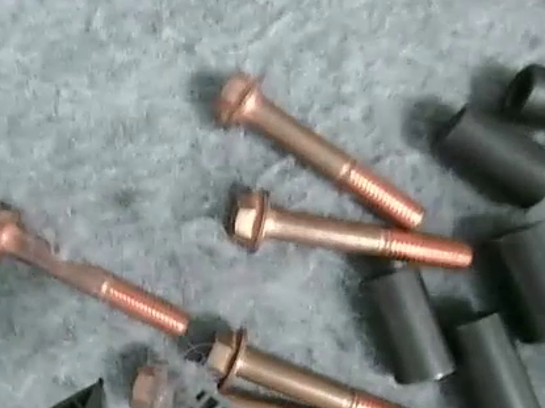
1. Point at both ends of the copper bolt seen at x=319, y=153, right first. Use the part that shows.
x=420, y=222 and x=222, y=88
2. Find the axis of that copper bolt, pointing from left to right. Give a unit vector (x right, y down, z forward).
(0.82, 0.57, 0.08)
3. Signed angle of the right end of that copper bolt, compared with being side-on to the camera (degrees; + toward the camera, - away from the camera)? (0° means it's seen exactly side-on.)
-5
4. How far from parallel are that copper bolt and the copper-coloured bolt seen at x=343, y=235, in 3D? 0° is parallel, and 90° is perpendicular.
24 degrees
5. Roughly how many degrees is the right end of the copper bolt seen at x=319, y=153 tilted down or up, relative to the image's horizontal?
34 degrees down
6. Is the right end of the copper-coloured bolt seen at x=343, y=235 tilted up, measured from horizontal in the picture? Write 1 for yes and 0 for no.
0
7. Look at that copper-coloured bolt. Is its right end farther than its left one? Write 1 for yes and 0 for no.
1
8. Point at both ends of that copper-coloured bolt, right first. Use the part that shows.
x=472, y=259 and x=230, y=215
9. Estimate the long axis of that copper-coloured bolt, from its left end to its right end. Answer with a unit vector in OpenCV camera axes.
(0.96, 0.20, 0.18)
